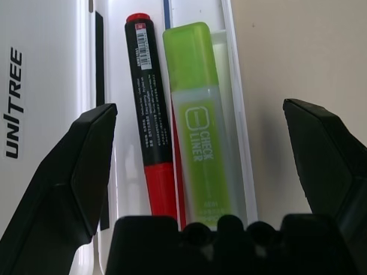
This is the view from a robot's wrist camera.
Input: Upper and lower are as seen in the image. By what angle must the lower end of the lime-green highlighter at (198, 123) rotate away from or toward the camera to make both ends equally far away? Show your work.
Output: Ends: lower (215, 227); upper (183, 25)
Axis, upper to lower (right, down, forward): (0.15, 0.99, 0.05)
Result: turn it 1 deg toward the camera
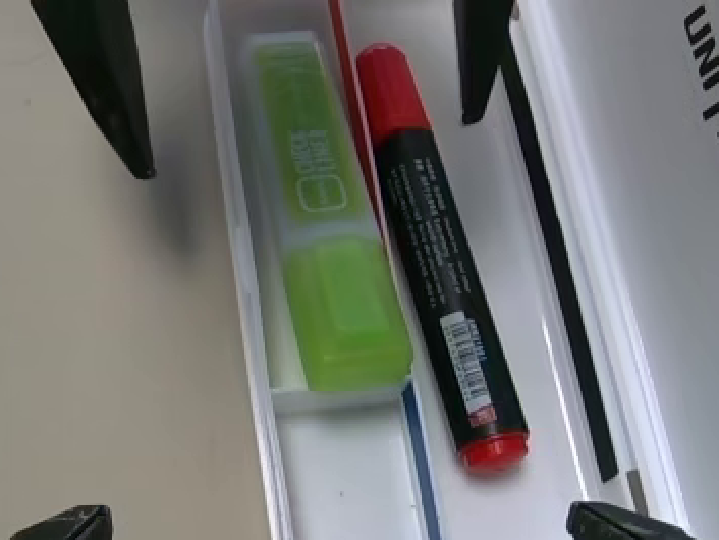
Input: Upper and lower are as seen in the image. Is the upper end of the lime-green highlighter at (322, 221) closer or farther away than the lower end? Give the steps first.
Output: Ends: upper (279, 28); lower (361, 393)
Axis, lower to upper (right, down, forward): (-0.20, -0.79, 0.58)
Result: farther away
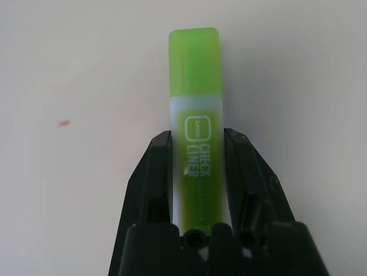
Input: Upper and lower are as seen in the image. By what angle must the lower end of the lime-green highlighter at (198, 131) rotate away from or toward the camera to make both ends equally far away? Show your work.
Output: Ends: lower (202, 233); upper (193, 28)
Axis, upper to lower (right, down, forward): (0.04, 1.00, -0.06)
Result: turn it 6 deg away from the camera
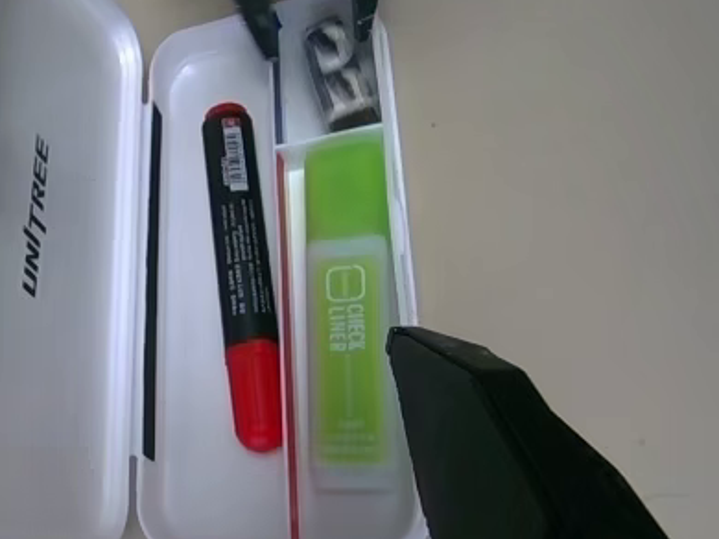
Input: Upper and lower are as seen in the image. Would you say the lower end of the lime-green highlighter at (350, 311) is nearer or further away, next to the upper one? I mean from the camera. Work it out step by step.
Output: Ends: lower (351, 489); upper (347, 131)
Axis, upper to lower (right, down, forward): (0.03, 0.93, -0.36)
Result: nearer
